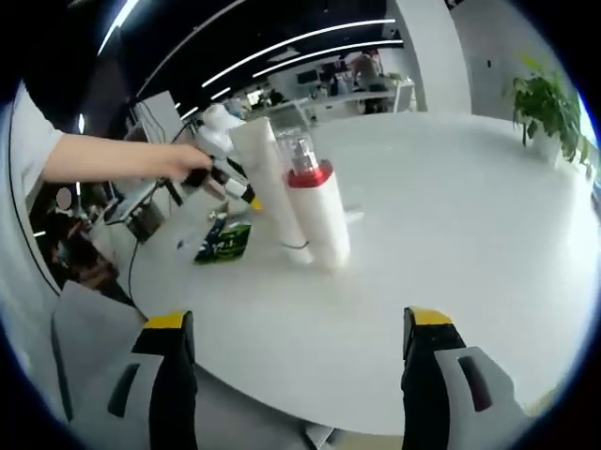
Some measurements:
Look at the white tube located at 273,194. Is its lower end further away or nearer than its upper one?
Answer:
further away
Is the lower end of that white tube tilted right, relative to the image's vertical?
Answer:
yes
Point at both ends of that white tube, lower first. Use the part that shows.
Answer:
301,265 and 246,122
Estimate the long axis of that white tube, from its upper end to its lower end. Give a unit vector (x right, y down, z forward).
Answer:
x=0.27, y=0.79, z=0.55
